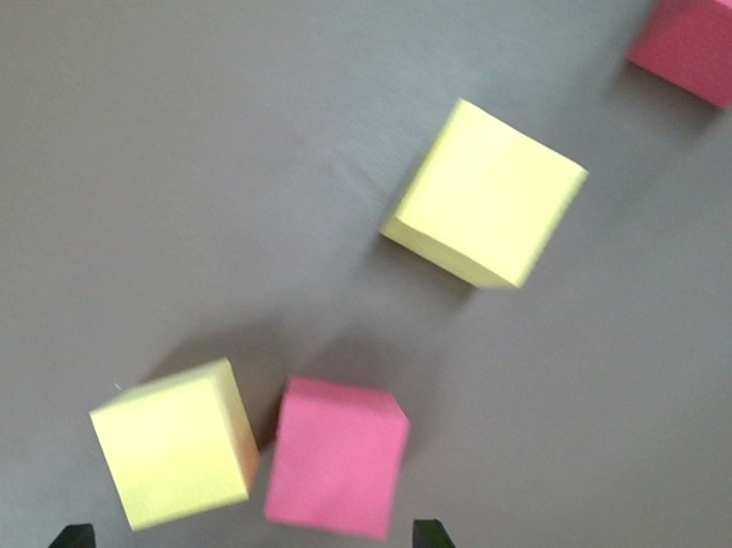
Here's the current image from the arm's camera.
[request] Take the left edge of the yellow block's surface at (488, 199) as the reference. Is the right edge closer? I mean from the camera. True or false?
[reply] False.
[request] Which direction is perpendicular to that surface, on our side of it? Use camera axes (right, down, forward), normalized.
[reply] (0.09, -0.03, -1.00)
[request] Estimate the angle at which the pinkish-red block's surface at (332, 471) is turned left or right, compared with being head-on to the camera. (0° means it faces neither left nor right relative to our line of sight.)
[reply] 1 degree right.
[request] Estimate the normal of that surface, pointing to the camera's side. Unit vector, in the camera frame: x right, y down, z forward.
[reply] (0.08, -0.02, -1.00)
